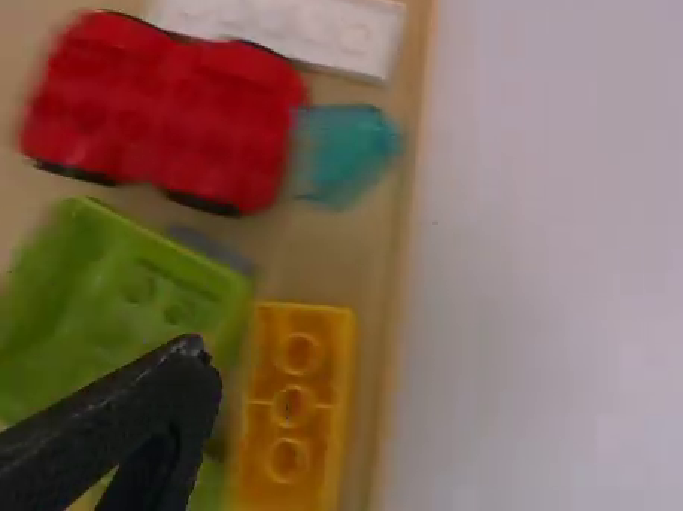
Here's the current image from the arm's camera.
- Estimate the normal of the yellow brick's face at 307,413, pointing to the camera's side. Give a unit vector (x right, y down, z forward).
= [-0.23, -0.08, -0.97]
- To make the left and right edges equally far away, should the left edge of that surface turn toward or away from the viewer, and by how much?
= Turn it toward the viewer by 16°.
